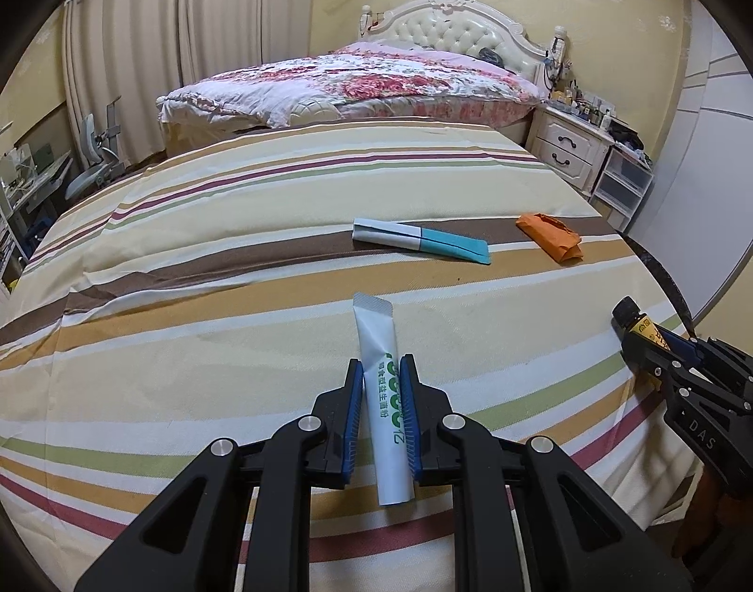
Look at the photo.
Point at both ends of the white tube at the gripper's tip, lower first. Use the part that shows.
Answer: 397,504 and 370,291
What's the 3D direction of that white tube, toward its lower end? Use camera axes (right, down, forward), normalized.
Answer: (0.10, 0.78, -0.62)
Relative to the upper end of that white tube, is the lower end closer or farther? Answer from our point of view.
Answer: Closer
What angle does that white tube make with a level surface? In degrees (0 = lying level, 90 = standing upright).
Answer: 0°
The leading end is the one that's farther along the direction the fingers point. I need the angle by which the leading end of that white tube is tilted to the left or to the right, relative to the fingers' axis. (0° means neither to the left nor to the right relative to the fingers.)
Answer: To the left by 8°
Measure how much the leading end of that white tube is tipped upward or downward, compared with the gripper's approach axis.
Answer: Upward by 36°
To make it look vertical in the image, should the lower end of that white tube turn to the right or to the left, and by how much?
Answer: Turn it to the left by 7°
